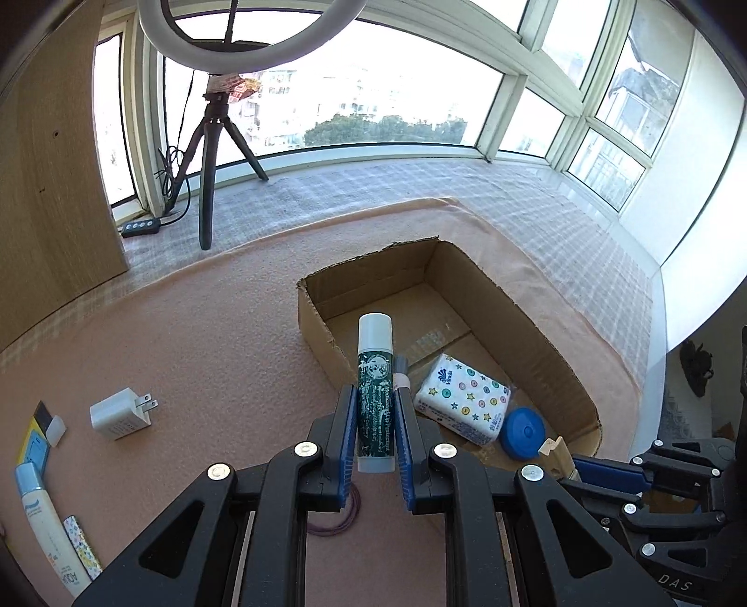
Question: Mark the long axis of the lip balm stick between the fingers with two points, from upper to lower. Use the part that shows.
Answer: (376, 312) and (374, 473)

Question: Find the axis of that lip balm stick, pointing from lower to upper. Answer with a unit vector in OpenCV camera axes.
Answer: (0.02, -0.86, 0.51)

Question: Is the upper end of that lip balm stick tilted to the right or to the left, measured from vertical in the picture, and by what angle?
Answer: 1 degree right.

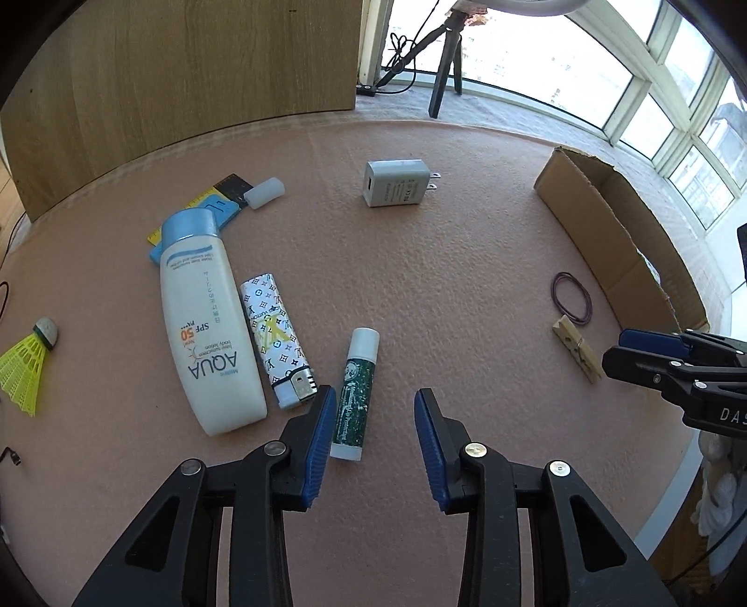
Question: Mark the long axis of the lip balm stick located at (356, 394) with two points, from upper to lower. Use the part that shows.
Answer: (368, 328) and (345, 459)

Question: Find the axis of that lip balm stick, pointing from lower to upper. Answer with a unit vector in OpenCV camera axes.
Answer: (0.15, -0.85, 0.51)

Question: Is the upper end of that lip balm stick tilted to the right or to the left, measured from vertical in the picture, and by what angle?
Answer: 10 degrees right.

